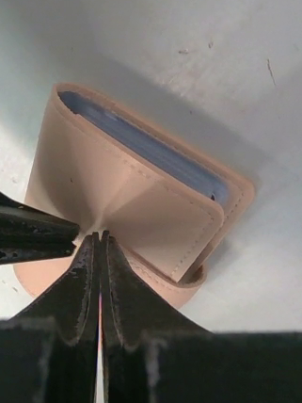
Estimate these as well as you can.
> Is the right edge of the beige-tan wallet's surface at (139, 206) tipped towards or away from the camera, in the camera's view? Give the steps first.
Normal (right, down, forward): [-0.41, 0.41, -0.81]
Result: Towards
